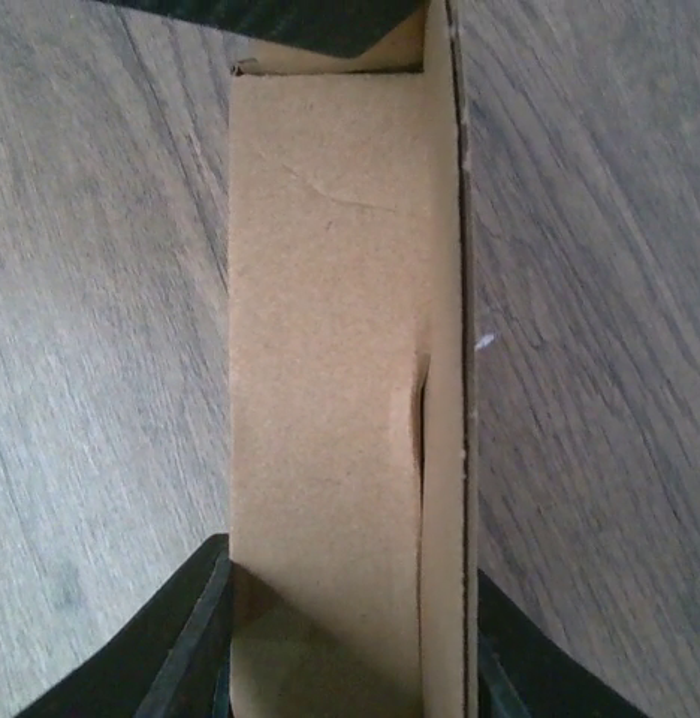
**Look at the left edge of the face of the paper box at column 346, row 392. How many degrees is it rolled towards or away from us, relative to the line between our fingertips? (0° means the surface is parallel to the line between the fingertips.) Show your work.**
Normal (right, down, forward): [0.00, -0.06, -1.00]
Line between the fingertips: [1.00, 0.00, 0.04]
Result: 2 degrees away from us.

